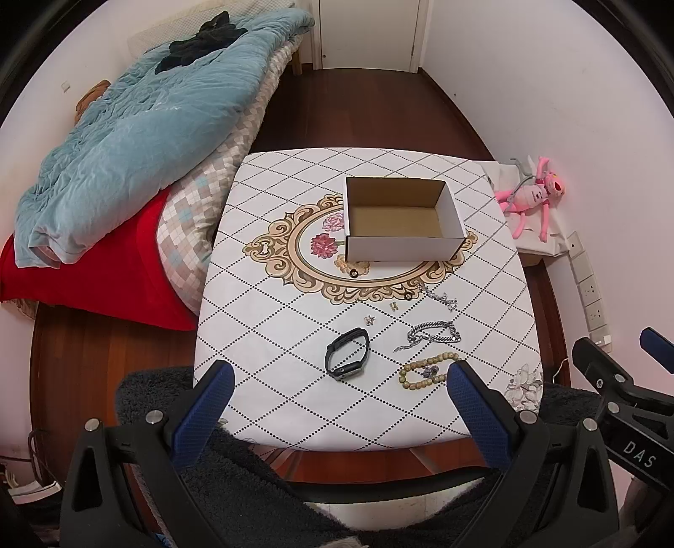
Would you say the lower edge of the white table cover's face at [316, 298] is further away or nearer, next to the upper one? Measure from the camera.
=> Nearer
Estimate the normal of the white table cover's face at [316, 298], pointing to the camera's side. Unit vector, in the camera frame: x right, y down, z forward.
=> [-0.01, -0.43, -0.90]
